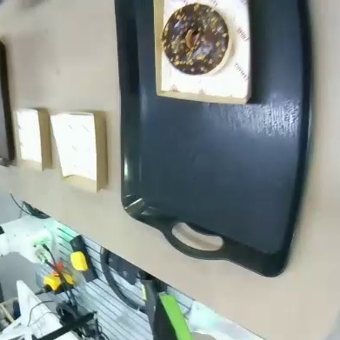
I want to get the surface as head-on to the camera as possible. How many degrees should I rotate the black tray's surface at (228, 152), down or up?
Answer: turn it 7° up
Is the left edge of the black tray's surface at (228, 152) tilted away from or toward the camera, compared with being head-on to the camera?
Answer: away from the camera
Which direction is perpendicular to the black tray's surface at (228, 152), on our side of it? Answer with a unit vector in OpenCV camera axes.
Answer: (-0.62, 0.16, -0.76)
